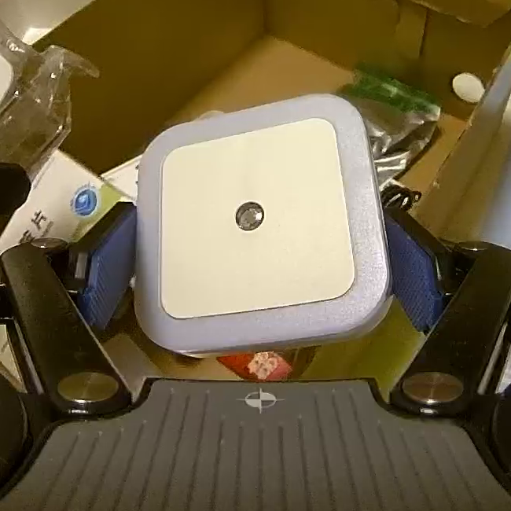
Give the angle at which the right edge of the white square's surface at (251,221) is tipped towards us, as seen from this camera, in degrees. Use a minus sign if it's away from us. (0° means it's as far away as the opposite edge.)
17
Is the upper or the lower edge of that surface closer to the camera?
the lower edge
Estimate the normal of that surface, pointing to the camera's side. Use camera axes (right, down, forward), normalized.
[-0.27, -0.25, -0.93]
